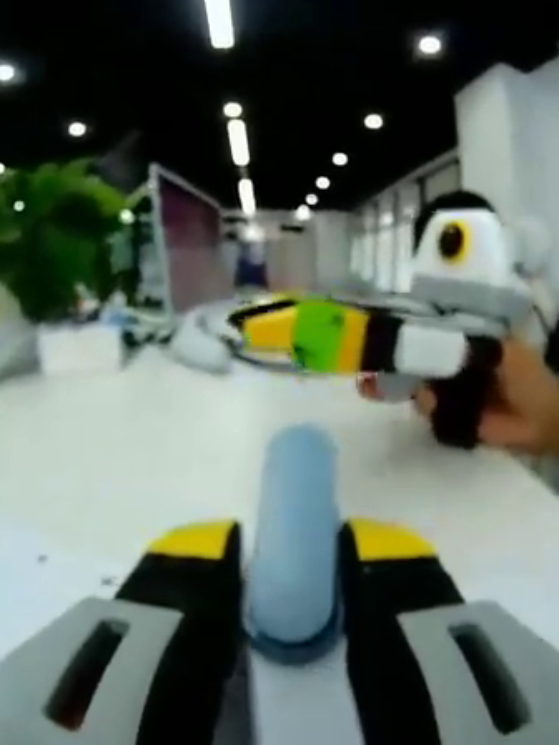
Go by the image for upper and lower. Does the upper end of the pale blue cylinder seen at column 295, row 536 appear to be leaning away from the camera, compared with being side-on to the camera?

Yes

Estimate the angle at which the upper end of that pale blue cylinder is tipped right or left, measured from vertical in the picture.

Right by 3°

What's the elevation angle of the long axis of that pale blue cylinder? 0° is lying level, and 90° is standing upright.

34°

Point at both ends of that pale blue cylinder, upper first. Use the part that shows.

column 301, row 424 and column 289, row 645

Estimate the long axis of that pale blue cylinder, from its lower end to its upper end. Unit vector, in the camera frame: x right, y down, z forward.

(0.08, -0.77, 0.64)

